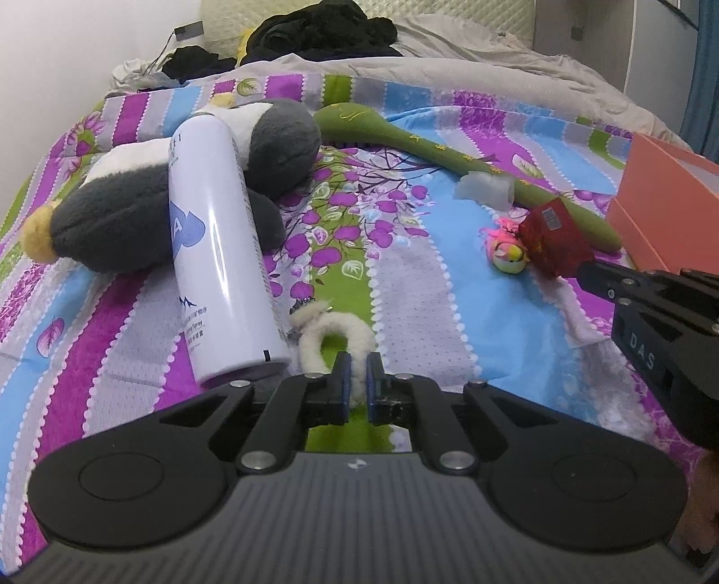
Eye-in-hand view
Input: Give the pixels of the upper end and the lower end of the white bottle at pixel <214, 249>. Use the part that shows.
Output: <198, 114> and <247, 382>
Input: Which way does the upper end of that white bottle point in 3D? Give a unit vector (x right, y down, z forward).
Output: [-0.35, -0.89, 0.30]
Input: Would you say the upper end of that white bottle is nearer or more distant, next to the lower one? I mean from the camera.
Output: more distant
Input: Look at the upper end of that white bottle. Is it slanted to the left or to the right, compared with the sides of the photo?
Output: left
